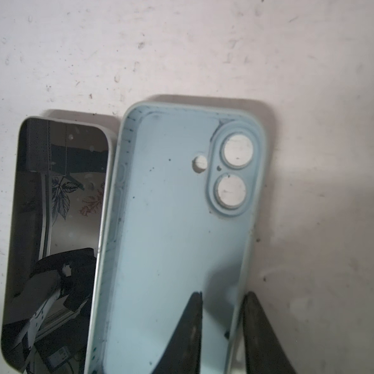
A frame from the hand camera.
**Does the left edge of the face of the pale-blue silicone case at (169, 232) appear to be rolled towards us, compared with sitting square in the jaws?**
No

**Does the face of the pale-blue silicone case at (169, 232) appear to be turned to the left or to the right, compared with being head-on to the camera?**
Left

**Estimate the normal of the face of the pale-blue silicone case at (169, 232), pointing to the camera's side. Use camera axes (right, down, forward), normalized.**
[-0.43, 0.03, -0.90]

